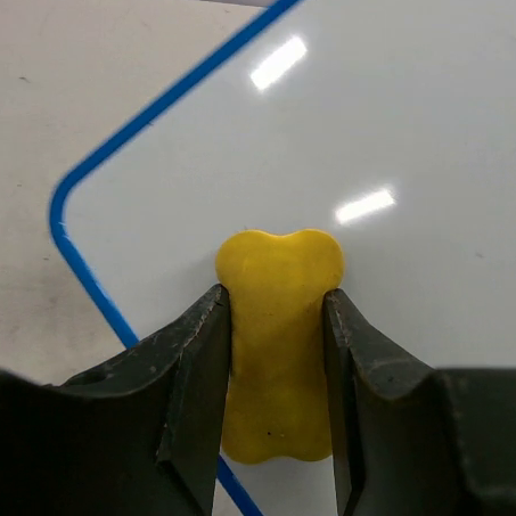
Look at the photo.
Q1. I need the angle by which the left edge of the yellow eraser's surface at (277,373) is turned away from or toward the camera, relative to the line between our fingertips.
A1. 3 degrees toward

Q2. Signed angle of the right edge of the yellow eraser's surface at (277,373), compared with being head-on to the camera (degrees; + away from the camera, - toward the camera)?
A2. 0

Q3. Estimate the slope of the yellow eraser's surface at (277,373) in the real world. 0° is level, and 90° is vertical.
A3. 42 degrees

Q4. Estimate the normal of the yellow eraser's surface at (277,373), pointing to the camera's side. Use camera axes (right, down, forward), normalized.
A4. [-0.05, 0.03, -1.00]

